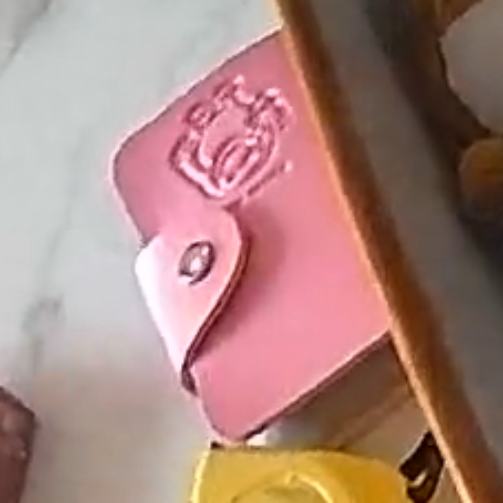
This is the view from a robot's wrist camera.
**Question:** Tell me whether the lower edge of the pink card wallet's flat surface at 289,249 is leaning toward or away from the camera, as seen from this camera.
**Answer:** toward the camera

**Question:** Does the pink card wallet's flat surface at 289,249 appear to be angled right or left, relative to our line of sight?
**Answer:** left

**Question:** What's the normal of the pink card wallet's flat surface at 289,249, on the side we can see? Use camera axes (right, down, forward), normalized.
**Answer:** [-0.53, -0.50, -0.69]

